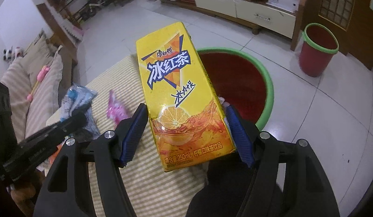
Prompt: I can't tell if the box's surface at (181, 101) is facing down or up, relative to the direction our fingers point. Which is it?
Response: Up

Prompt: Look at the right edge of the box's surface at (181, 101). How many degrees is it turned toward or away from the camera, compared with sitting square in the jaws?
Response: 11 deg toward the camera

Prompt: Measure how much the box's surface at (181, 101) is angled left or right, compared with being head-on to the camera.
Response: 13 deg left

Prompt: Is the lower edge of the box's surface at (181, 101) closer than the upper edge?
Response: Yes

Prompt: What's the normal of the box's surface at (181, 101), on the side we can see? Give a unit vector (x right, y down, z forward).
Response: x=-0.18, y=-0.14, z=-0.97

